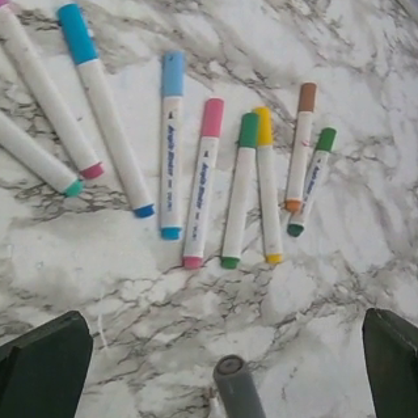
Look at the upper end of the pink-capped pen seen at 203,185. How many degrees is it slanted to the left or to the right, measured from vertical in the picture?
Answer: right by 8°
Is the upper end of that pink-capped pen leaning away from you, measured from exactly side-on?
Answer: yes
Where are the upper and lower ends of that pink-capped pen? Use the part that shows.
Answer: 215,98 and 191,269
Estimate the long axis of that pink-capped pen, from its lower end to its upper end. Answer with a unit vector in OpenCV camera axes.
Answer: (0.13, -0.93, 0.33)
